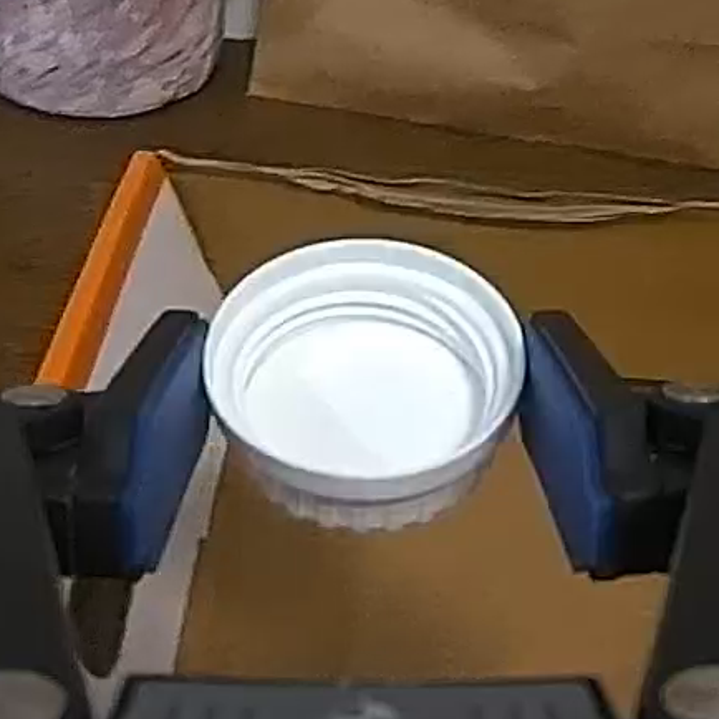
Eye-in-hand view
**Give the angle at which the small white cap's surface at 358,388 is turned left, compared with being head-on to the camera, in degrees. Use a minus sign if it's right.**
-2

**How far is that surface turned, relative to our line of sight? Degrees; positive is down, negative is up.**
-30

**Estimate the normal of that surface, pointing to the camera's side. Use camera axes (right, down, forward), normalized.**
x=0.03, y=-0.51, z=-0.86

